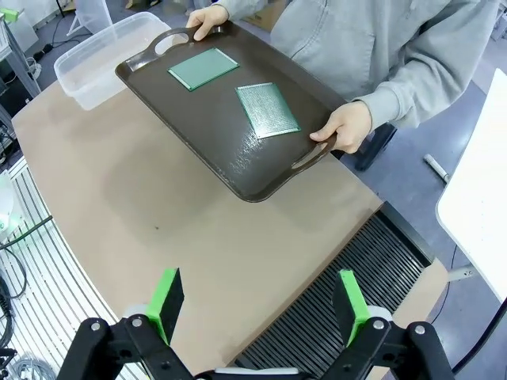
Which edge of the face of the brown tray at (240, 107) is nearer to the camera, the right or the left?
left
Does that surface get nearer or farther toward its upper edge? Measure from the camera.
farther
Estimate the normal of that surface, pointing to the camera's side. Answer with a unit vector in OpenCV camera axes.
(0.14, -0.43, -0.89)
